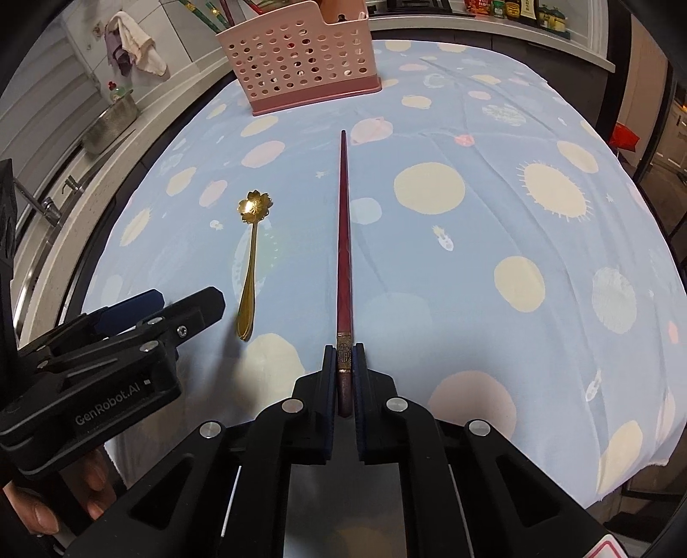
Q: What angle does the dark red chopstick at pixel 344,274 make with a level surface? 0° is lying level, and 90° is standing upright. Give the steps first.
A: Ends: upper 343,130; lower 345,417
Axis, lower to upper (right, down, forward): x=0.00, y=-0.85, z=0.52
Up: x=-0.22, y=-0.47, z=-0.85
Result: 2°.
